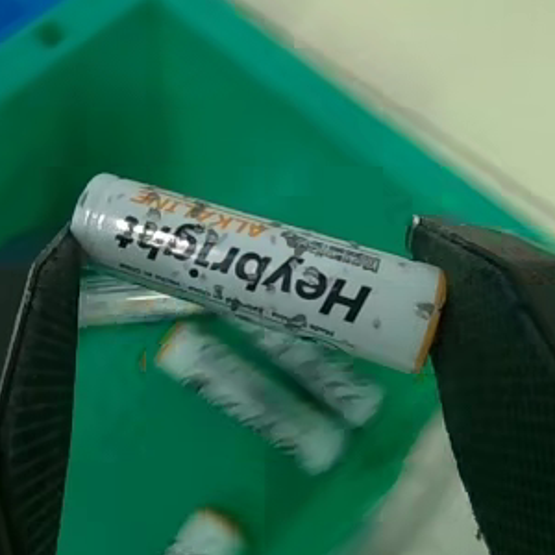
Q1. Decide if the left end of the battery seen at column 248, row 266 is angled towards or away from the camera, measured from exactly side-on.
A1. Away from the camera.

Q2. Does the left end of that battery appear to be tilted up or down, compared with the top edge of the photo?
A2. Up.

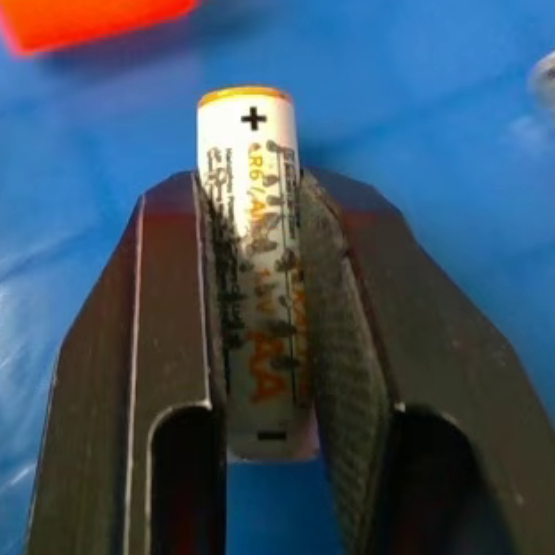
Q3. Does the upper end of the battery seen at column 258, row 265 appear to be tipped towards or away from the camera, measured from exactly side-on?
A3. Away from the camera.

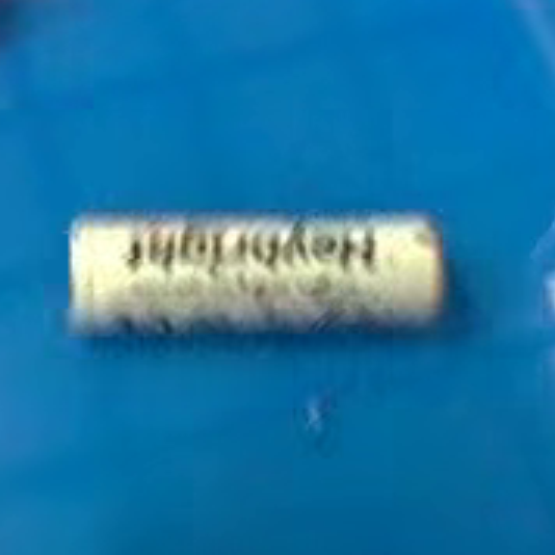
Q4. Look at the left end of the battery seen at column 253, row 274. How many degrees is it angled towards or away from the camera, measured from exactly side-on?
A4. 5° towards the camera.

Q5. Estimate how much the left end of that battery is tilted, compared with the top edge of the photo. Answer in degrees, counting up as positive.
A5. -2

